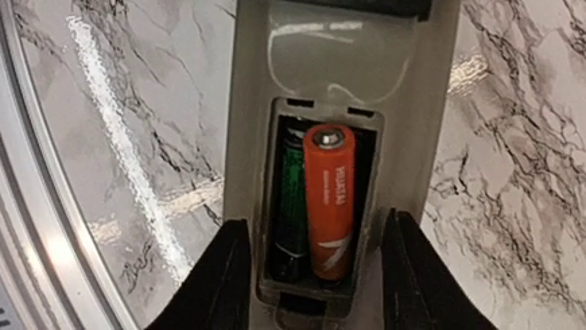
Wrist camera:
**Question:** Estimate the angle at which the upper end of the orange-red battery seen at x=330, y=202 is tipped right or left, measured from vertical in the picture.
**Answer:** left by 1 degree

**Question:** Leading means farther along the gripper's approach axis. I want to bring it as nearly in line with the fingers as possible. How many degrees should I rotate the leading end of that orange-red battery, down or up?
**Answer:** turn it down by 75 degrees

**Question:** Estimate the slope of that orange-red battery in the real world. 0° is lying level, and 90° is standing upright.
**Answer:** 26 degrees

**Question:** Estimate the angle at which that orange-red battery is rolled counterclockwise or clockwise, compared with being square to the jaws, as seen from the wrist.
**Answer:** counterclockwise by 2 degrees

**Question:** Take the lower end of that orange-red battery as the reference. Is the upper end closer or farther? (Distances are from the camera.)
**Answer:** closer

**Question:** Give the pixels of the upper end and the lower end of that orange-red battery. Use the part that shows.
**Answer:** x=329, y=124 and x=332, y=280

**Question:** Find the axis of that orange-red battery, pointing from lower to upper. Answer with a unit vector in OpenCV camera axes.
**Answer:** x=-0.05, y=-0.85, z=-0.52

